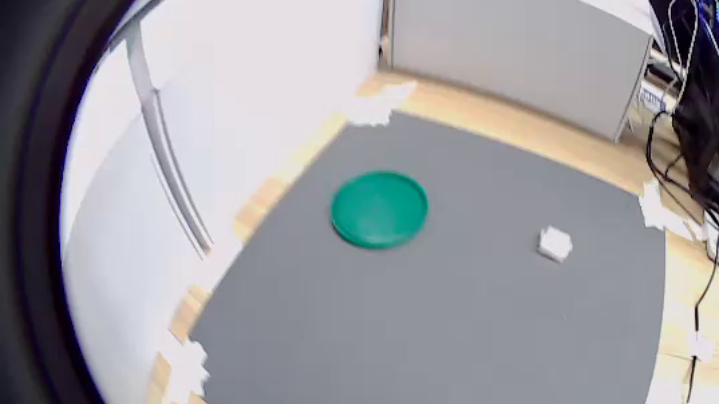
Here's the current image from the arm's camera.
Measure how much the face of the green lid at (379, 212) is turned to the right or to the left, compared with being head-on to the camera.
Left by 2°

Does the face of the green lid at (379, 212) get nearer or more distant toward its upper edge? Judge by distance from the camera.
More distant

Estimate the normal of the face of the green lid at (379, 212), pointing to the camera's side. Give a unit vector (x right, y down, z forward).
[-0.07, -0.65, -0.75]

